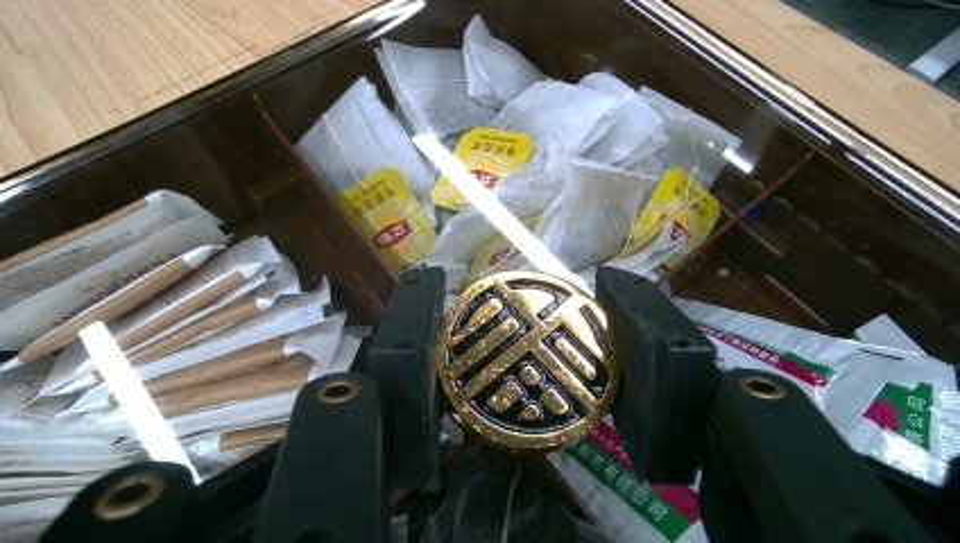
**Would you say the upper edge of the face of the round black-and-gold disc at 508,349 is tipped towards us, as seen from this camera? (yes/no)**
No

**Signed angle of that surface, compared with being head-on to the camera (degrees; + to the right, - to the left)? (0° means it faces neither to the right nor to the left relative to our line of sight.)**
3

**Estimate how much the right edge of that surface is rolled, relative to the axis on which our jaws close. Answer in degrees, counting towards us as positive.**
0

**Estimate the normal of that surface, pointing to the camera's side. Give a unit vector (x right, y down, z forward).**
[0.00, -0.50, -0.86]

